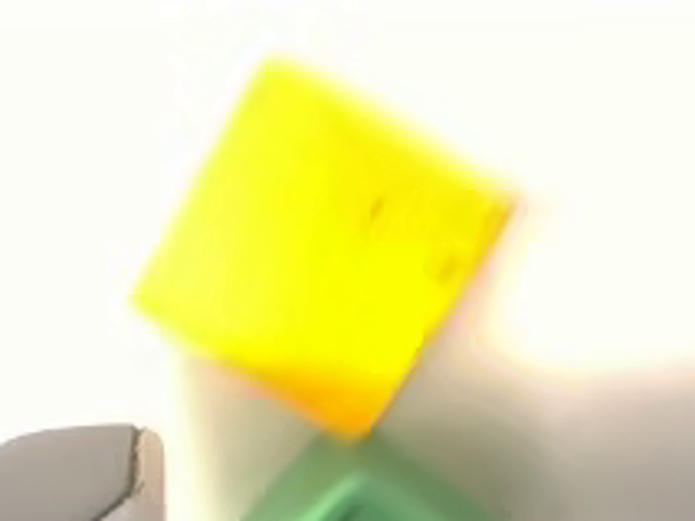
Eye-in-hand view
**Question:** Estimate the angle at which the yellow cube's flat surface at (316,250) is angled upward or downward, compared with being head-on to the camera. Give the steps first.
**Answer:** Normal (right, down, forward): x=0.05, y=0.14, z=-0.99
Result: 7° down

